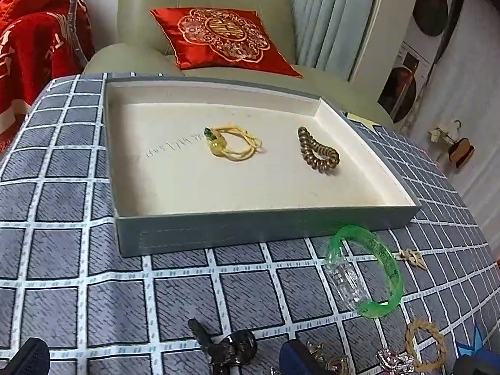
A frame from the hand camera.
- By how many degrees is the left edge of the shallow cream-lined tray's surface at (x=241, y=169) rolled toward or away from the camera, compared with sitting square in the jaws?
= 3 deg toward
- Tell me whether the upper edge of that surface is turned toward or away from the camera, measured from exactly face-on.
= Away
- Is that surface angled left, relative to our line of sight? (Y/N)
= N
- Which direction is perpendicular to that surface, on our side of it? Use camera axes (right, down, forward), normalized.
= [0.30, -0.74, -0.61]
